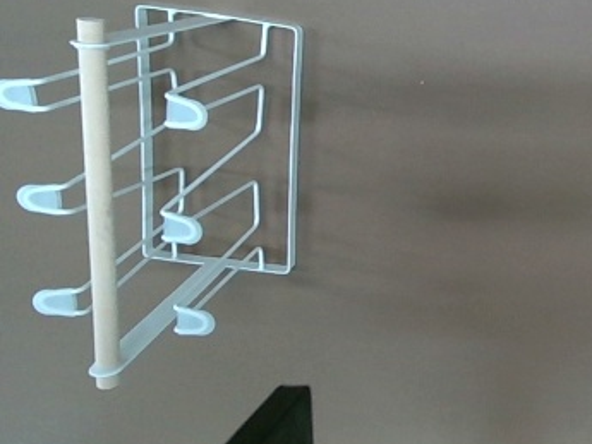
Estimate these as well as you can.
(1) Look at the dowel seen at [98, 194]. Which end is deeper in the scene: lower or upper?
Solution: the lower end
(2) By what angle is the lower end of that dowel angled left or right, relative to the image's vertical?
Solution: right by 3 degrees
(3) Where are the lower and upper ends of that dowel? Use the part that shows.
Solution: [107, 372] and [90, 18]
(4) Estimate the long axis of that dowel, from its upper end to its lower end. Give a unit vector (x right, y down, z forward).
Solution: [-0.02, 0.91, 0.41]
